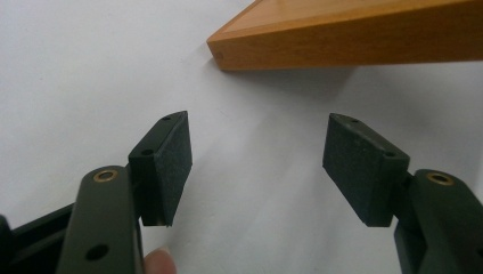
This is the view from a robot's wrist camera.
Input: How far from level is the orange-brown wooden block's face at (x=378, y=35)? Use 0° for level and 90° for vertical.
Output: 90 degrees
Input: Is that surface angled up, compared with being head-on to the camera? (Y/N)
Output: N
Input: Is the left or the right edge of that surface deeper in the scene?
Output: the left edge
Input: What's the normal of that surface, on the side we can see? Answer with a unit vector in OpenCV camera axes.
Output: (-0.62, 0.65, -0.45)
